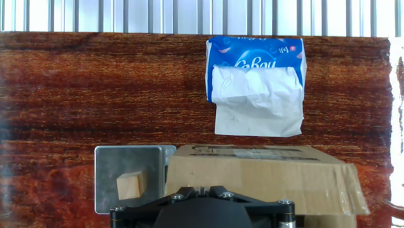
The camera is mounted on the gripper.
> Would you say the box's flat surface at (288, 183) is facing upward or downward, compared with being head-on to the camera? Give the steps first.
Normal (right, down, forward): x=-0.01, y=-0.54, z=-0.84
Result: up
